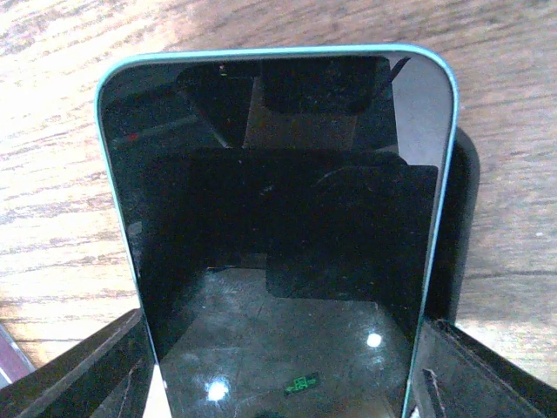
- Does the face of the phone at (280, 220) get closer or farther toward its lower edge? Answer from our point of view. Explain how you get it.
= Normal (right, down, forward): (-0.07, 0.37, -0.92)
Result: Farther.
